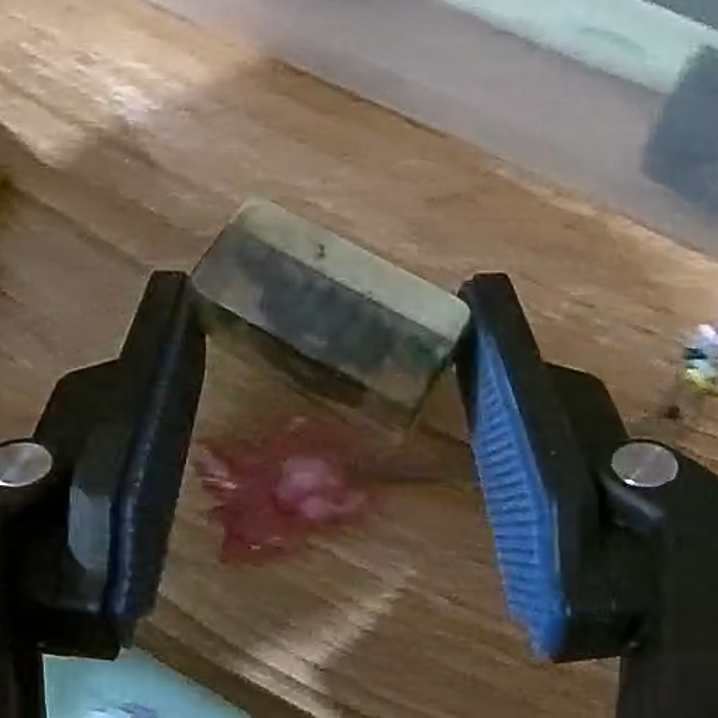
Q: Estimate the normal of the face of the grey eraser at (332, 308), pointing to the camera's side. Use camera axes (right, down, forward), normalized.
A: (-0.09, -0.09, -0.99)
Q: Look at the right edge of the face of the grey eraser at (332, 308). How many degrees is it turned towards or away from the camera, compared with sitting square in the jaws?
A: 8° towards
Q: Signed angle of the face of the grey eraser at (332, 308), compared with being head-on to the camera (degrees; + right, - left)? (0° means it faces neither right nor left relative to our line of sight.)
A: -7
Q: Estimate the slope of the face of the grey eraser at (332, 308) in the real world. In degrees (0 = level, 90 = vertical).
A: 15°
